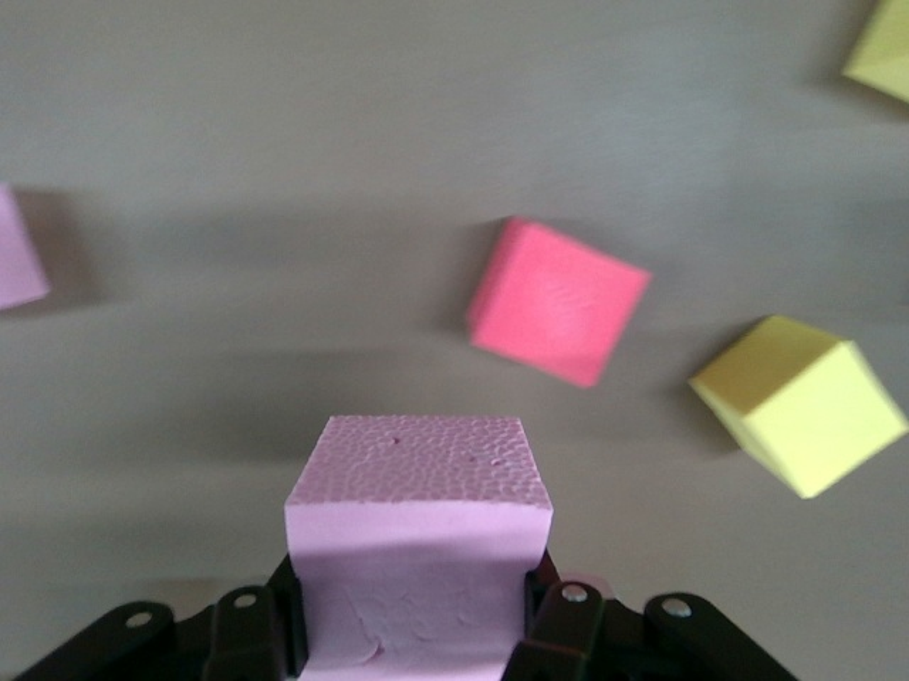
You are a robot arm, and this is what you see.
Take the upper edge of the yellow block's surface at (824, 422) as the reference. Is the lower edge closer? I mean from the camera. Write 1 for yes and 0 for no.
0
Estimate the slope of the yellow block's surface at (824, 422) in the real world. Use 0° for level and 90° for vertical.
1°
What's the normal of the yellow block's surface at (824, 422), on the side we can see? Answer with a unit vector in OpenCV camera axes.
x=0.03, y=0.26, z=-0.96
